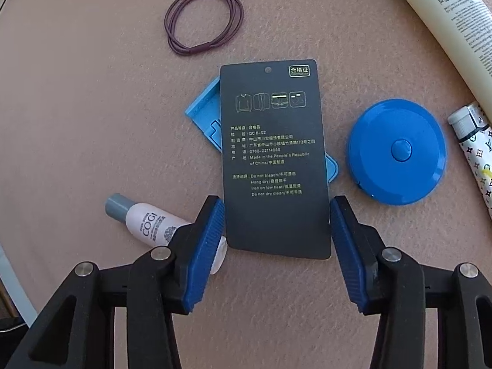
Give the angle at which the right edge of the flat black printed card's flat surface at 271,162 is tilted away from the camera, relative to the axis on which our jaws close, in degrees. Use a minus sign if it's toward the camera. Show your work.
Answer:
Normal (right, down, forward): [-0.23, 0.05, -0.97]
Line between the fingertips: [0.99, 0.01, -0.10]
Result: -7
